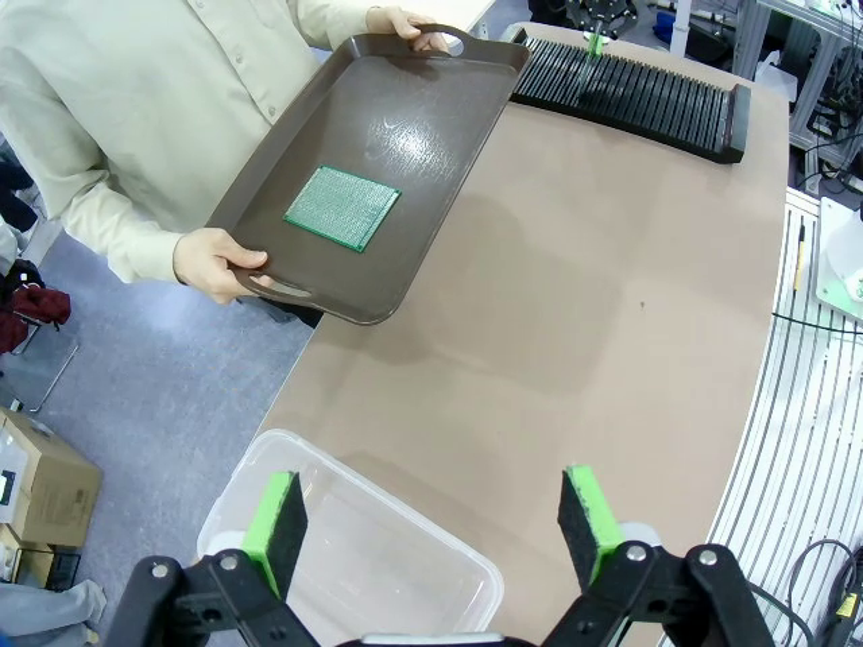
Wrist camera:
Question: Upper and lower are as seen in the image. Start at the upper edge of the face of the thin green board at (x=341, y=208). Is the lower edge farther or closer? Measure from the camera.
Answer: Closer

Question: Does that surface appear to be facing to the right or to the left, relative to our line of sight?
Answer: To the left

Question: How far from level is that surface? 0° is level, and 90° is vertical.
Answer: 3°

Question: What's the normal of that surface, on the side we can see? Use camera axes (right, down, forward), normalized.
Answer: x=-0.25, y=-0.36, z=-0.90

